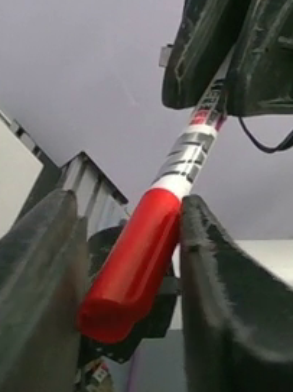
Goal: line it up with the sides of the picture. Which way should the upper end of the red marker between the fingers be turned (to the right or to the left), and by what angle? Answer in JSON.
{"turn": "left", "degrees": 26}
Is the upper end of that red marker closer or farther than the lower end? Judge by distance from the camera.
farther
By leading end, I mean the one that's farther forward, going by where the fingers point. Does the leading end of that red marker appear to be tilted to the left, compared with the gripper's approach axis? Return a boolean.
false
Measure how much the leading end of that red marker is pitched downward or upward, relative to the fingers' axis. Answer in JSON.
{"direction": "down", "degrees": 19}
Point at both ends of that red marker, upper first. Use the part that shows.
column 231, row 63 and column 97, row 341
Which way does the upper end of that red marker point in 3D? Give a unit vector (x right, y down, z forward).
x=0.31, y=-0.57, z=0.76
